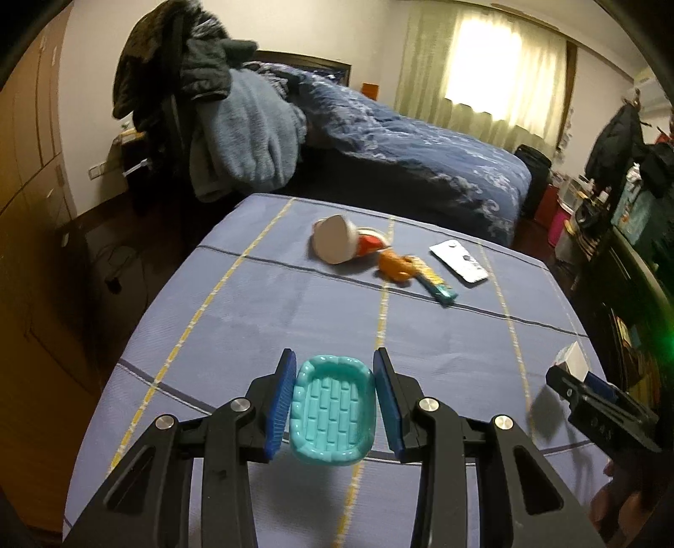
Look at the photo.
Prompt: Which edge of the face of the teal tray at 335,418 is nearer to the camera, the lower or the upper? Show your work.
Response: Normal (right, down, forward): [0.09, -0.69, -0.72]
Result: lower

